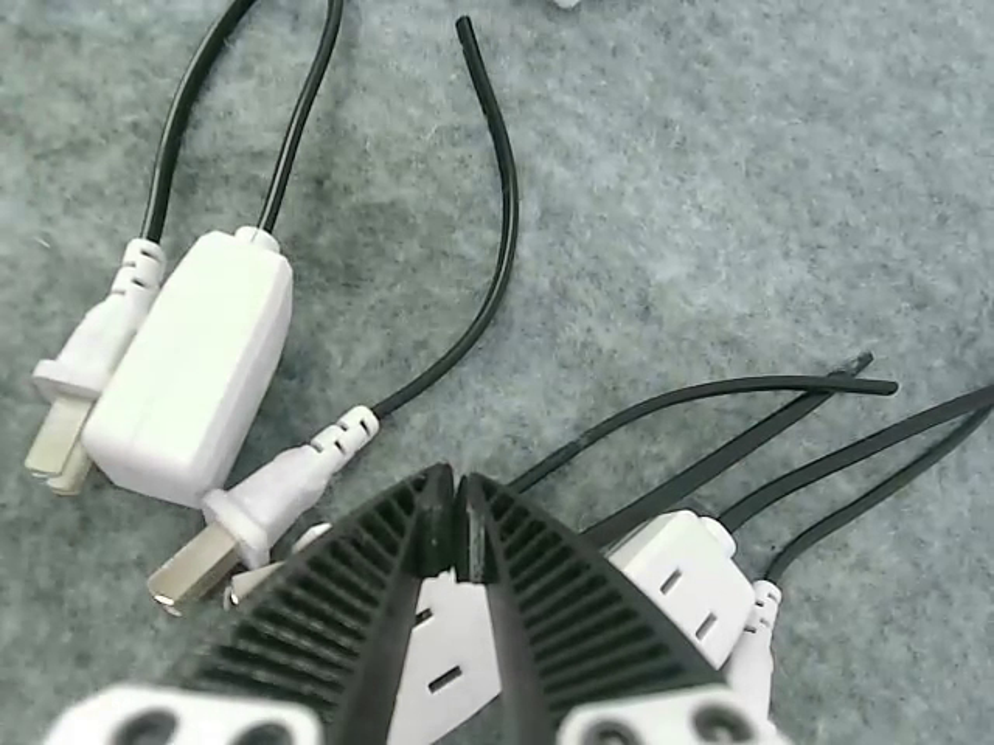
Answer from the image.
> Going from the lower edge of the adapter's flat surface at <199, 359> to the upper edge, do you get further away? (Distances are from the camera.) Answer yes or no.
yes
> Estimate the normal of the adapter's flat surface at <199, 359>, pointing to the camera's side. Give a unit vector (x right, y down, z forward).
x=0.20, y=-0.33, z=-0.92
